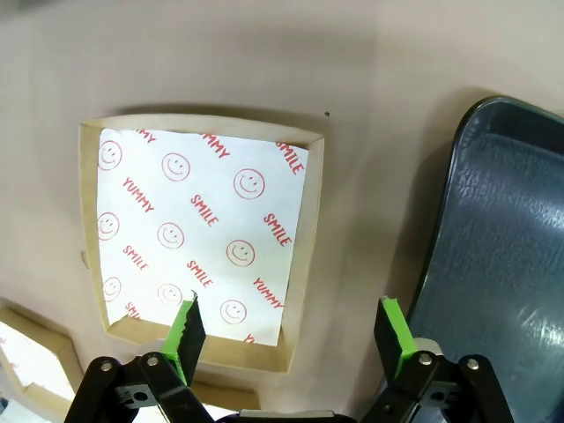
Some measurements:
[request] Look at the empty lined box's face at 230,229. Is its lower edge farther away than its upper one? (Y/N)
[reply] Y
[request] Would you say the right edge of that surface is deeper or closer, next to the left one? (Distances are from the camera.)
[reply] closer
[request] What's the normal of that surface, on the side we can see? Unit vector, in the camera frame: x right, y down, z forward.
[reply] [-0.08, 0.31, -0.95]
